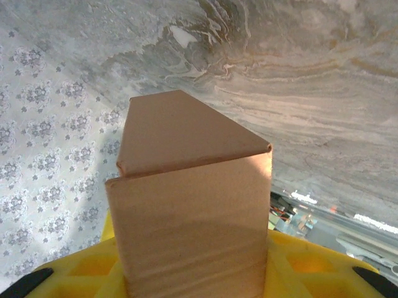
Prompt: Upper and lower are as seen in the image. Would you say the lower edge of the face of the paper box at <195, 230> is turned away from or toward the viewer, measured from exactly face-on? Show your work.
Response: Normal (right, down, forward): x=0.29, y=0.30, z=-0.91
Result: Away from the viewer

